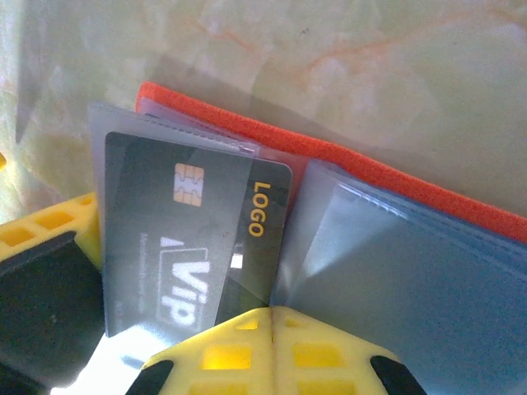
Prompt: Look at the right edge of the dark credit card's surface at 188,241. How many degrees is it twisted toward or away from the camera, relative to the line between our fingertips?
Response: 14 degrees toward the camera

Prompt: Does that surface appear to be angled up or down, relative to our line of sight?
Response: down

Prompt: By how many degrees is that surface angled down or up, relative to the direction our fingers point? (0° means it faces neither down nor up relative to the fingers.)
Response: 6 degrees up

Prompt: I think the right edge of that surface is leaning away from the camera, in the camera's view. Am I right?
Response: nope

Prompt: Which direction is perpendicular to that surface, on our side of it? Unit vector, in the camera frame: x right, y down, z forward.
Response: x=-0.26, y=0.31, z=-0.91

